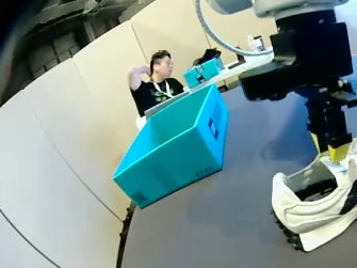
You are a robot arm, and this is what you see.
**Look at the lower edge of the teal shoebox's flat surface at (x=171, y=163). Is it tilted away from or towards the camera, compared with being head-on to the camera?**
away

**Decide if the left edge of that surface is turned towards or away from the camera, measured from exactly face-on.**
away

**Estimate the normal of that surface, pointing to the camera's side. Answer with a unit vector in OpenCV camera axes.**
(-0.18, 0.49, -0.85)

